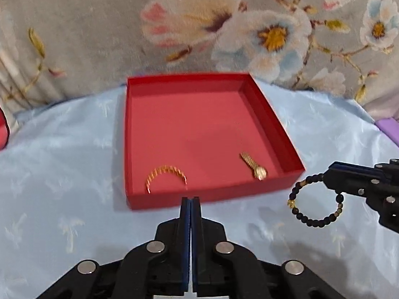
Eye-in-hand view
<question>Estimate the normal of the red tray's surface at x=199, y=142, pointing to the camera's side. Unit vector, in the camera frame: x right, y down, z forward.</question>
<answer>[0.11, -0.62, -0.78]</answer>
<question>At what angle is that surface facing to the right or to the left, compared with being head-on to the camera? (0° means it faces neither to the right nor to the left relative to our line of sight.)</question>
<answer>to the right by 8 deg</answer>
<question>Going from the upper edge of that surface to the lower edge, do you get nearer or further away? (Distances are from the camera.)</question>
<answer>nearer</answer>
